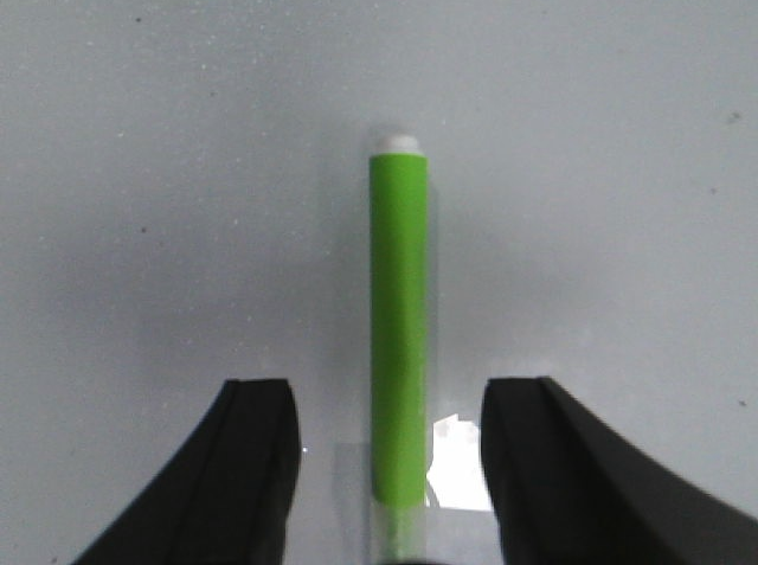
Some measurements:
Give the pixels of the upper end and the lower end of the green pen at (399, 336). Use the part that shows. (399, 135) and (399, 557)
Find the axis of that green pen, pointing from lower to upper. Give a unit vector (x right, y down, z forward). (0.00, -0.99, -0.11)
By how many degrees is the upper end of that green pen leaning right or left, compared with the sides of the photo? 0°
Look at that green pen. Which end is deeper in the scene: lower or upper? lower
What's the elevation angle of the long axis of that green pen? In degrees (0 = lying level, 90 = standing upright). 4°
